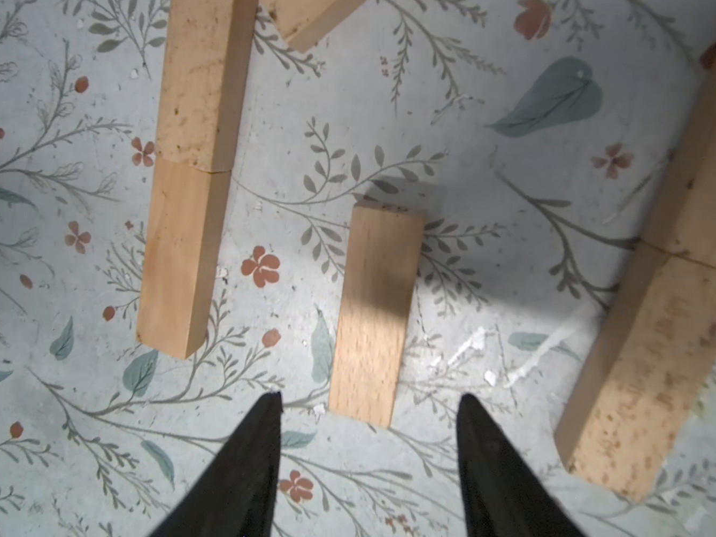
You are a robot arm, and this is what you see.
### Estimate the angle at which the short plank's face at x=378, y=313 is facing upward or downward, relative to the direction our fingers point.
17° up.

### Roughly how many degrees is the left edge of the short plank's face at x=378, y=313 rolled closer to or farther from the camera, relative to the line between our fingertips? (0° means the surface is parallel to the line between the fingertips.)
12° farther.

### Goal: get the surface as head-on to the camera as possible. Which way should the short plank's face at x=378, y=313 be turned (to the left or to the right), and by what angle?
Turn it 12° right.

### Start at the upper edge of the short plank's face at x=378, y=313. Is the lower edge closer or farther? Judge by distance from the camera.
Farther.

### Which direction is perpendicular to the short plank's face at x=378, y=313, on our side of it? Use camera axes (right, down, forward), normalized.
x=-0.25, y=0.30, z=-0.92

